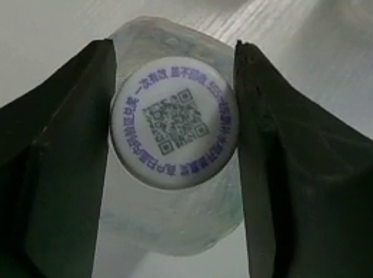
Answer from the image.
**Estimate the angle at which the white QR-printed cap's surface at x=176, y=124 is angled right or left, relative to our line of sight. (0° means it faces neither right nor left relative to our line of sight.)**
4 degrees right

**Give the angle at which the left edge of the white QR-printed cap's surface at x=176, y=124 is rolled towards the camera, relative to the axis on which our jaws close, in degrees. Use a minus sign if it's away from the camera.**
6

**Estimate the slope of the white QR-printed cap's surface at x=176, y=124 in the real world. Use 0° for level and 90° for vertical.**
4 degrees

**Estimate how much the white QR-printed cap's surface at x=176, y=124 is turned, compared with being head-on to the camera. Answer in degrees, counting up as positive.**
7

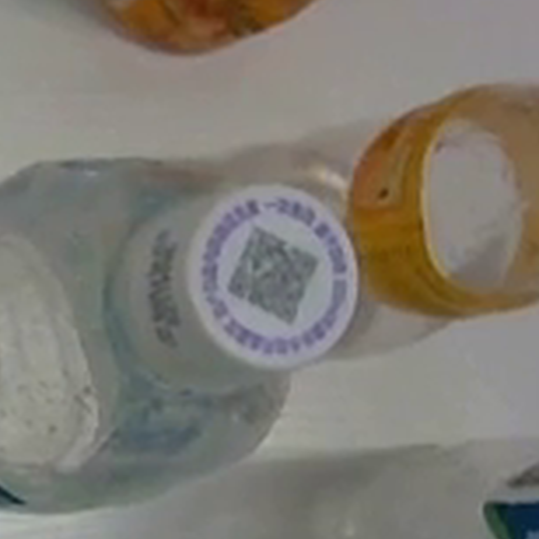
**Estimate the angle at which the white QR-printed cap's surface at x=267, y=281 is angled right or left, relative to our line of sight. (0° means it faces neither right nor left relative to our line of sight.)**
31 degrees right

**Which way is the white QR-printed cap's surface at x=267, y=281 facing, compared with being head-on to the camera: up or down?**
up

